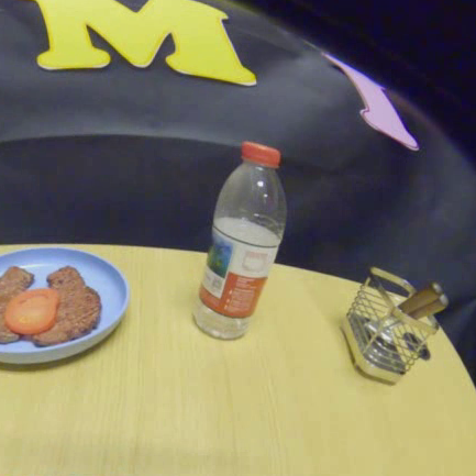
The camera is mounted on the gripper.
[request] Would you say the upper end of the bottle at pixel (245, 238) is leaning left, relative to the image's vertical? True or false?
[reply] false
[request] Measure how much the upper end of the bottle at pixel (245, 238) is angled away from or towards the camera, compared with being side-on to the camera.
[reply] towards by 15 degrees
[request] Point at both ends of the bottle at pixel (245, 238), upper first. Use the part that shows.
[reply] (257, 143) and (216, 337)
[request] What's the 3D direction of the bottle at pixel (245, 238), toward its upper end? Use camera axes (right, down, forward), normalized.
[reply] x=0.25, y=-0.94, z=-0.23
